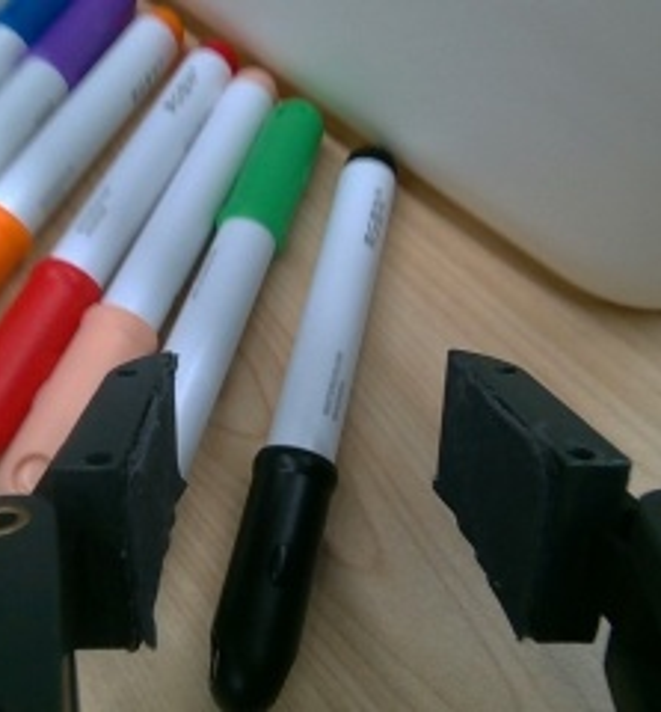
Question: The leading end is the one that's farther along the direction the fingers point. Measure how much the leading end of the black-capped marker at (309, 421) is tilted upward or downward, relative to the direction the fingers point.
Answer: Up by 41 deg.

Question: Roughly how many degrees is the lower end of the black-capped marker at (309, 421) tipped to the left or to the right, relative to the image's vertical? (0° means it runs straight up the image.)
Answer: Left by 14 deg.

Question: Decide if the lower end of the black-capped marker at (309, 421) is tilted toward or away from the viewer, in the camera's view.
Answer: Toward.

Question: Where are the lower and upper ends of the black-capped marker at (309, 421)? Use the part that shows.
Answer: (236, 711) and (377, 149)

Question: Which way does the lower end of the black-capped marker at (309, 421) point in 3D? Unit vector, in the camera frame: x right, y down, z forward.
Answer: (-0.20, 0.83, -0.52)

